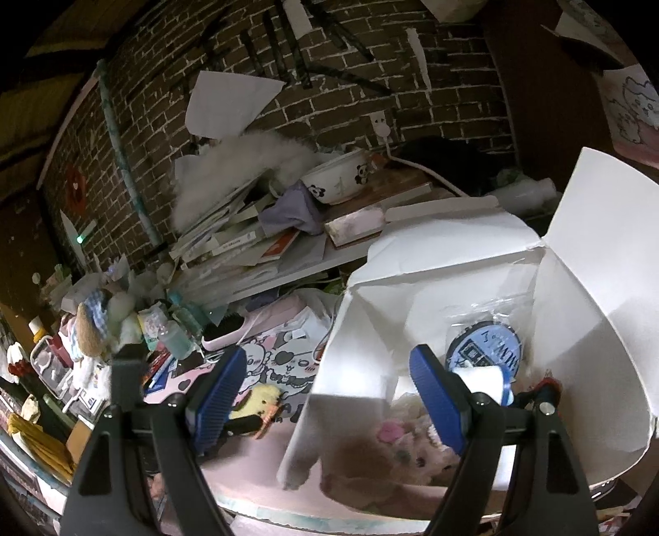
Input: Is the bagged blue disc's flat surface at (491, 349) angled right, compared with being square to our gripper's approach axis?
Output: No.
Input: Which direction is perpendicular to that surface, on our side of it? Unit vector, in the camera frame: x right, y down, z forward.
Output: [-0.17, 0.03, -0.98]
